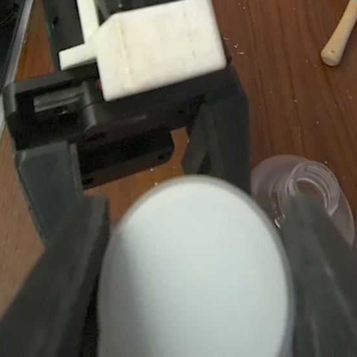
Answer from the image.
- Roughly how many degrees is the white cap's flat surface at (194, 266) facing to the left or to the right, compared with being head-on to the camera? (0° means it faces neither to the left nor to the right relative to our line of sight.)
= 0 degrees.
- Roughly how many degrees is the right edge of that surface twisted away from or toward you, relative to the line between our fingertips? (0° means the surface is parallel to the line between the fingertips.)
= Toward by 1 degree.
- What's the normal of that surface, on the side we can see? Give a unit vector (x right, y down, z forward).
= [-0.02, -0.21, -0.98]
